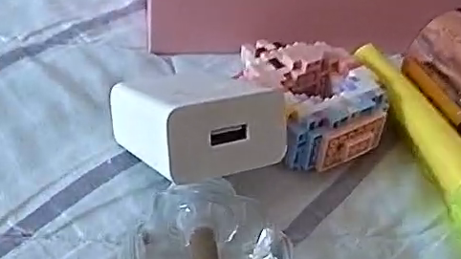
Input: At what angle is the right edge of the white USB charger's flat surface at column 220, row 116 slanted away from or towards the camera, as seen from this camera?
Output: 29° away
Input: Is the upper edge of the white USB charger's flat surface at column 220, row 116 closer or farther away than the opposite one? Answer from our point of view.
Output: closer
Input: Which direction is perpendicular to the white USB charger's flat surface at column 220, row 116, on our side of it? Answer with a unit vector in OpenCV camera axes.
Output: [0.49, 0.19, -0.85]
